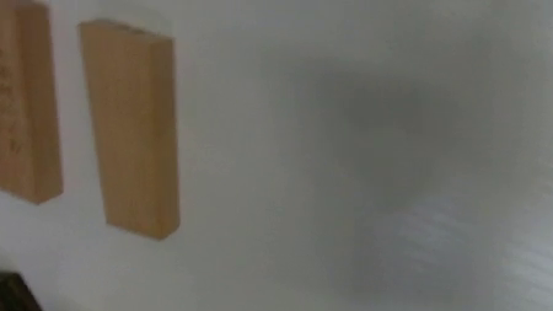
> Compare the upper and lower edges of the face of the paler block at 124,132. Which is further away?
lower
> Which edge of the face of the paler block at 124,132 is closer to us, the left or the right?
right
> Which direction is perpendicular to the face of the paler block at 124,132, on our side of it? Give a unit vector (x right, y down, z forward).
(-0.39, 0.30, -0.87)
